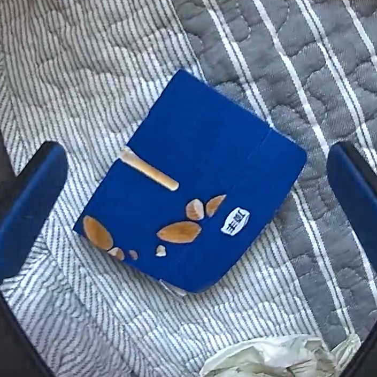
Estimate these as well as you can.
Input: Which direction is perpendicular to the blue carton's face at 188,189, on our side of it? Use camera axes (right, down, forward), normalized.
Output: [0.00, 0.29, -0.96]
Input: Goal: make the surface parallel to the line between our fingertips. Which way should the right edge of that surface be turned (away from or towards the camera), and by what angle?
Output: 0°
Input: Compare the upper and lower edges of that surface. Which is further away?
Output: lower
